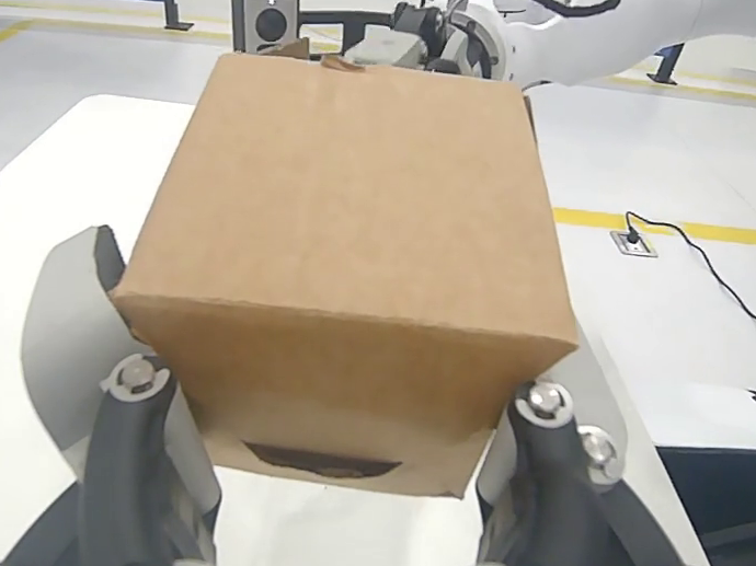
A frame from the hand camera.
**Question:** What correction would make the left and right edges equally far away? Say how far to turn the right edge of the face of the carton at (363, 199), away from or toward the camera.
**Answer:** Turn it 6 degrees toward the camera

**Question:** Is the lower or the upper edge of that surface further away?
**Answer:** Upper

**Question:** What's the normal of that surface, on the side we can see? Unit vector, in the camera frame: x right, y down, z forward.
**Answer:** [0.11, -0.44, -0.89]

